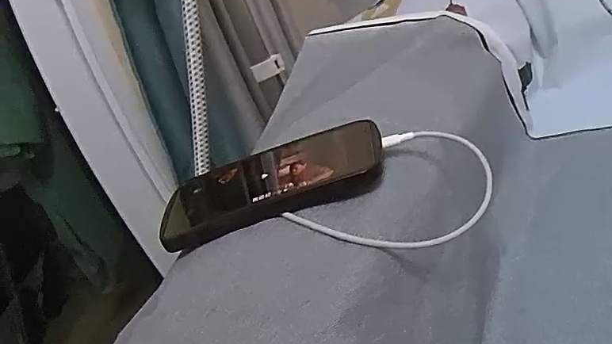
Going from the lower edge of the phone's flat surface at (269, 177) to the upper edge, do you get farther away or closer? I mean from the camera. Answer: Farther away.
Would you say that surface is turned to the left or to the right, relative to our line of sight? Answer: Left.
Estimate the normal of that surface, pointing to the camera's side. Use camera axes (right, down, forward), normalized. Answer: [-0.33, -0.81, -0.48]
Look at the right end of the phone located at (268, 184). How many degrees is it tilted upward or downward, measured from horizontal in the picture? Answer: 19° up.
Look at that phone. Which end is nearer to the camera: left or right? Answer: Right.
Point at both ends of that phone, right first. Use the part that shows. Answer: (384, 147) and (156, 228)
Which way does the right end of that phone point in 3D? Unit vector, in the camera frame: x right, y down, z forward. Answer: [0.94, -0.28, -0.17]
